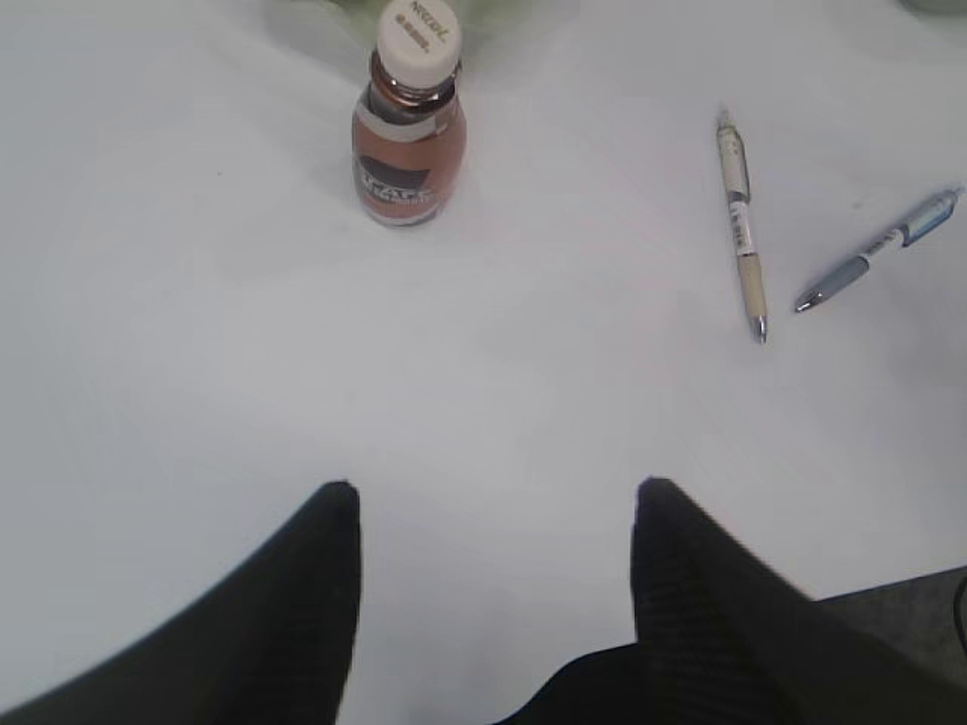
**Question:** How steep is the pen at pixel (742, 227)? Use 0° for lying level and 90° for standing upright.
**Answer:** 4°

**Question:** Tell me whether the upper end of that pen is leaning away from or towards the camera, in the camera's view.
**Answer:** away

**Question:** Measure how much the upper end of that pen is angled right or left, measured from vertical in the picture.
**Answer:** left by 8°

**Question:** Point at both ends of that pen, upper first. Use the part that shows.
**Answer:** (725, 108) and (760, 342)

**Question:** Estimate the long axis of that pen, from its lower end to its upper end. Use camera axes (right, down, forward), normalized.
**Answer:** [-0.07, -0.98, 0.17]

